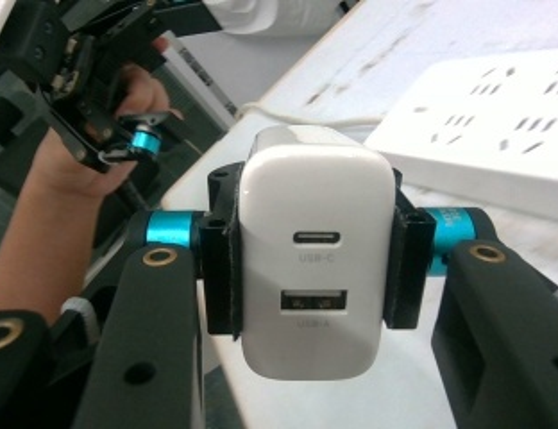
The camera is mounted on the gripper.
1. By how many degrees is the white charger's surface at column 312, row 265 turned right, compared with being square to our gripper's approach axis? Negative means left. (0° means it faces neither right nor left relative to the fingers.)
-1
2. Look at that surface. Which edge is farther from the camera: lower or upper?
the lower edge
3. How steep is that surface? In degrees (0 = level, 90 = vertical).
73 deg
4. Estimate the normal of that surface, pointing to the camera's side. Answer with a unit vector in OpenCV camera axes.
(0.01, 0.28, -0.96)
